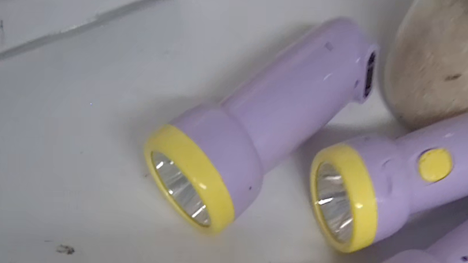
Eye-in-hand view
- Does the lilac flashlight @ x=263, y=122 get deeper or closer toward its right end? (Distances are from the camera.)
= Deeper.
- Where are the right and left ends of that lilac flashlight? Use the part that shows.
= x=370, y=32 and x=169, y=201
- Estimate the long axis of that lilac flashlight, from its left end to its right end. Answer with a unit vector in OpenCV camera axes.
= x=0.69, y=-0.50, z=0.52
